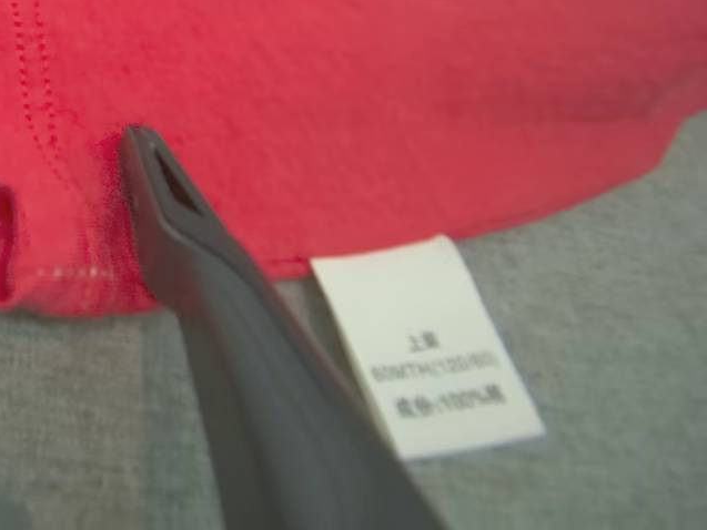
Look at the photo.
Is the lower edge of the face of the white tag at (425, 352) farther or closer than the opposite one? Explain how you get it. Normal (right, down, forward): (0.43, -0.40, -0.81)
Result: Closer
